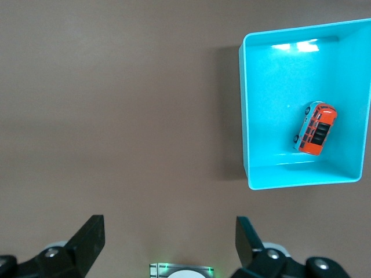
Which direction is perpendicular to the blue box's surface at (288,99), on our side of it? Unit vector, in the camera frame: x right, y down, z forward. x=-0.04, y=0.27, z=-0.96
